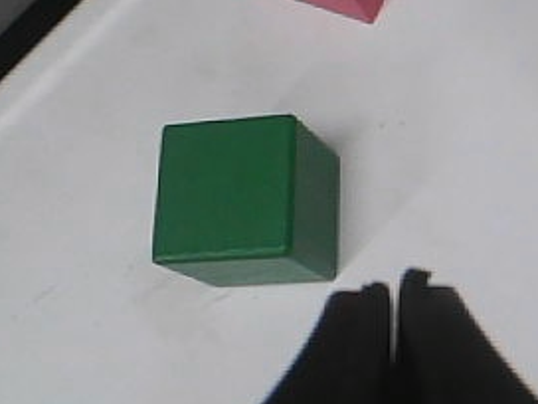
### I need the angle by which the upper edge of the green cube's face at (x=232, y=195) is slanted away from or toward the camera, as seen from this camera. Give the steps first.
Normal (right, down, forward): x=-0.38, y=-0.23, z=-0.90
Result: Away from the camera by 15 degrees.

